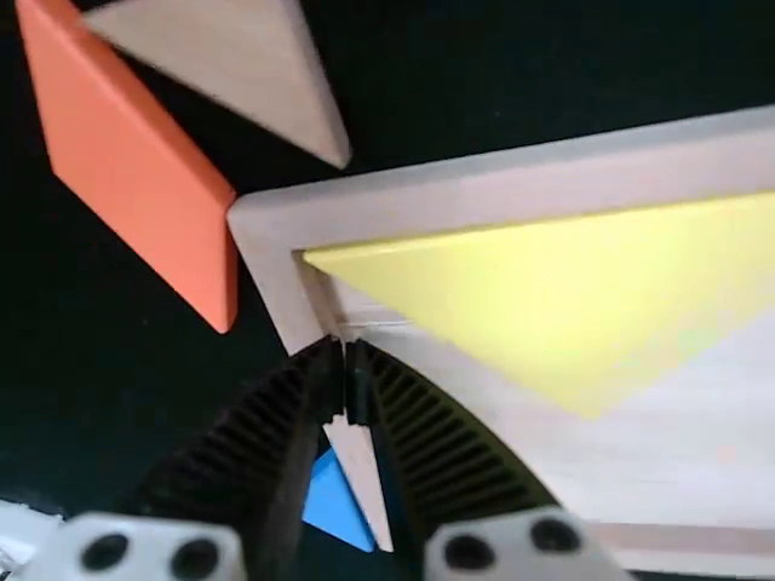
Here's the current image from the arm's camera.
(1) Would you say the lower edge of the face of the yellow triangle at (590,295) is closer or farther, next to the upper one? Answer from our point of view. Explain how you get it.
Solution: Normal (right, down, forward): (-0.16, 0.66, -0.74)
Result: Farther
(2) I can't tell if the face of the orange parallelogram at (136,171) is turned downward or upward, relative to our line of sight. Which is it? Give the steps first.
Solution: Normal (right, down, forward): (-0.23, 0.60, -0.76)
Result: Down
